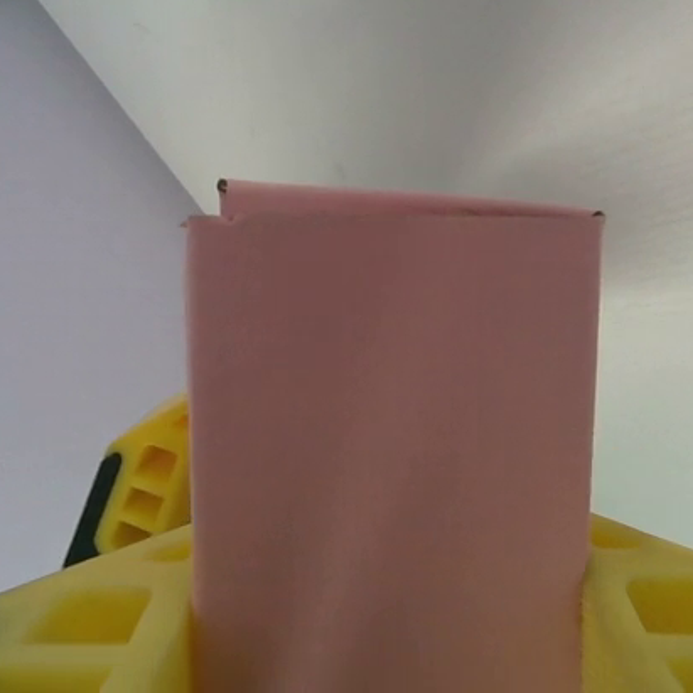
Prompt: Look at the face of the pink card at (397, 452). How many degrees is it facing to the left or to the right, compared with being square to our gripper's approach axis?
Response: 7 degrees to the right

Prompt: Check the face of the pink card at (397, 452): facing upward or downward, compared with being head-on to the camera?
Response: Downward

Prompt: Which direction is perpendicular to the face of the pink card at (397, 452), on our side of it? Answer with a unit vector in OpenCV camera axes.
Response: x=0.07, y=0.18, z=-0.98

